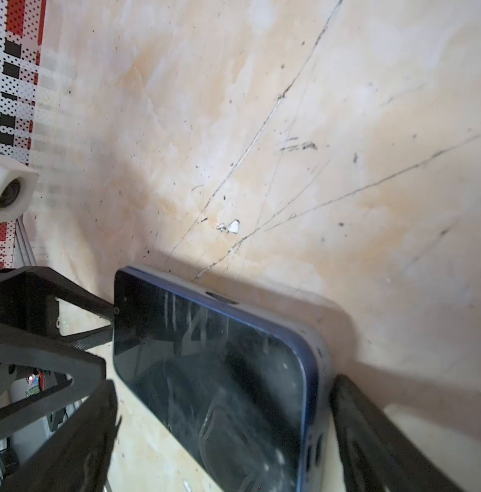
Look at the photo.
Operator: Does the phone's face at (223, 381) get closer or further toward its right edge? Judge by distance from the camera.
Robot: Closer
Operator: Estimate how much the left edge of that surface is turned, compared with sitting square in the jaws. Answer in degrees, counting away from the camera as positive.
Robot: 46
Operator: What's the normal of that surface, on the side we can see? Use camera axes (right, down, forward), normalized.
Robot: x=-0.66, y=0.05, z=-0.75
